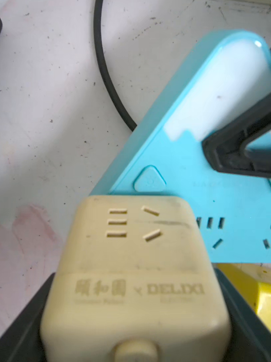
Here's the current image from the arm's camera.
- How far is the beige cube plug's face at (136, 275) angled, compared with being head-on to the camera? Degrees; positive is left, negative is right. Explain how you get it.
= Normal (right, down, forward): [0.02, -0.83, -0.56]
Result: -2
